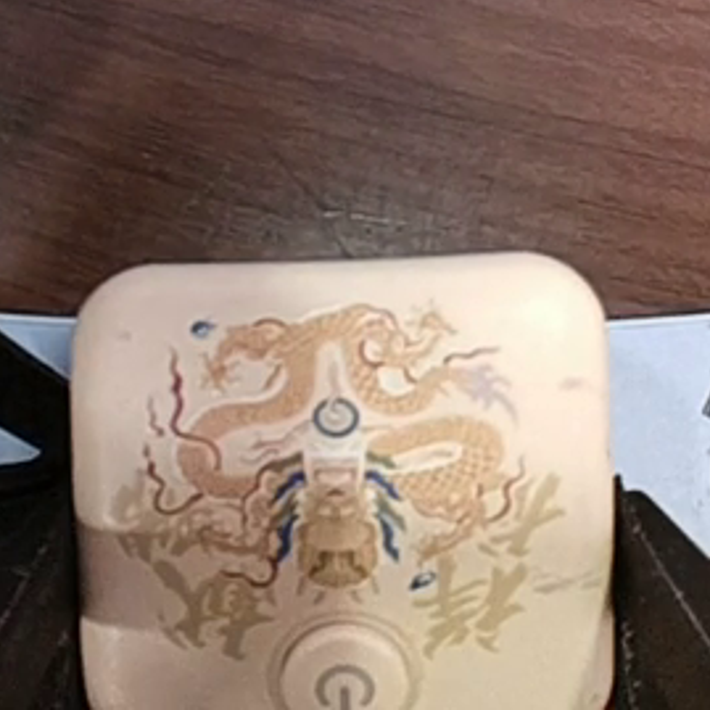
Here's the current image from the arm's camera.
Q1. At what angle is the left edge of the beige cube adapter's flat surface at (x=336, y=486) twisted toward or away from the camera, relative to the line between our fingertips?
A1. 1° toward.

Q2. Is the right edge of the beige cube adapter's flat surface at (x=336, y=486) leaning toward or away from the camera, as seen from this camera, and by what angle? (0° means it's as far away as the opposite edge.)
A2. 0°.

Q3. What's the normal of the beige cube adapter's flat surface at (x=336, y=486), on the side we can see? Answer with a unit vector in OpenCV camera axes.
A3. [0.03, 0.01, -1.00]

